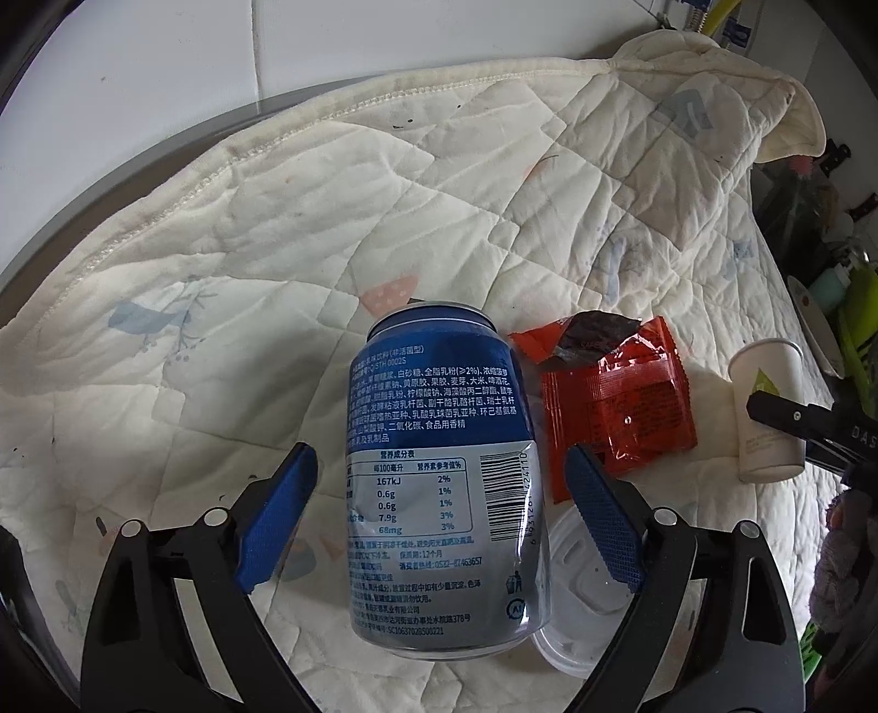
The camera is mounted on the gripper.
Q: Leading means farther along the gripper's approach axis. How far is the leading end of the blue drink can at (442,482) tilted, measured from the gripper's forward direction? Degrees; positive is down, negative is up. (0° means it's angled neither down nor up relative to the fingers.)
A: -45
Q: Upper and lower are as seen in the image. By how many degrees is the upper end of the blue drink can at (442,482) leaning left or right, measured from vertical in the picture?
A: 3° left
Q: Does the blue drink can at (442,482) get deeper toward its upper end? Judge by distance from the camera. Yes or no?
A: yes
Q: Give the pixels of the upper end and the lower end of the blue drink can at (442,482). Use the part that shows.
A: (434,301) and (452,659)
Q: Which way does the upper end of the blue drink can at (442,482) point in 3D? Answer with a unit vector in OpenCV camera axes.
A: (-0.04, -0.87, 0.50)
